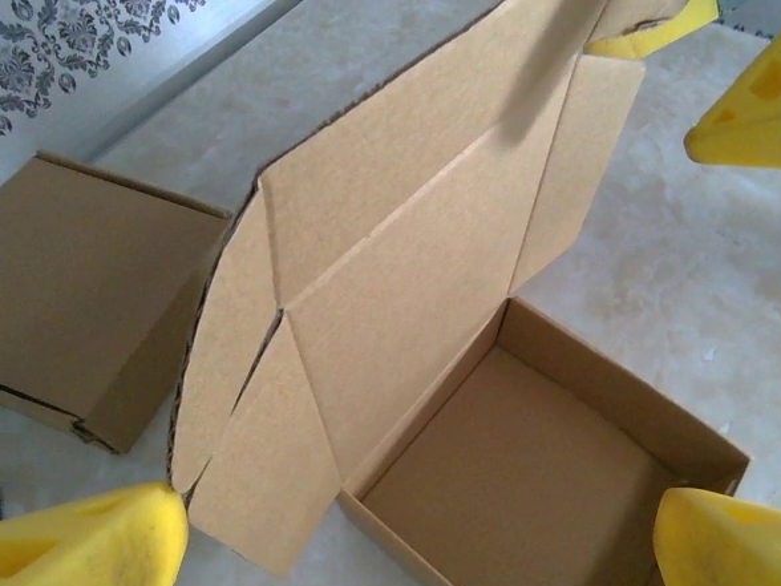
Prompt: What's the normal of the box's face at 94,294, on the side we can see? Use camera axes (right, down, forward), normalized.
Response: x=0.02, y=-0.57, z=-0.82

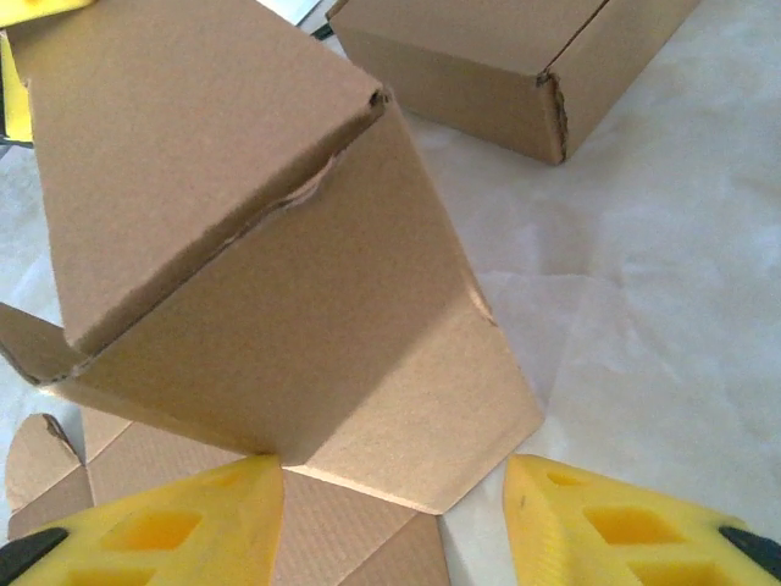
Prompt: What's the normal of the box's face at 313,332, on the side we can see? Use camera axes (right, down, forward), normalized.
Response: x=0.53, y=0.59, z=-0.61

